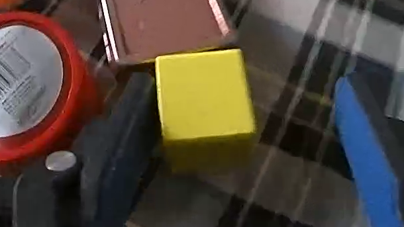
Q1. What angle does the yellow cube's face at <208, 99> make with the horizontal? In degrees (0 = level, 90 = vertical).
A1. 2 deg

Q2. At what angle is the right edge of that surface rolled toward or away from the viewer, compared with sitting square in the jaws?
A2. away by 5 deg

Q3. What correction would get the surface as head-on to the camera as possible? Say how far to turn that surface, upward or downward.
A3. turn it down by 23 deg

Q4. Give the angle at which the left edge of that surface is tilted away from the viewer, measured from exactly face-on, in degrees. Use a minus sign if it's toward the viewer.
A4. -1

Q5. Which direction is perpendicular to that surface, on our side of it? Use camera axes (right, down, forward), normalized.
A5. x=0.01, y=-0.35, z=-0.94

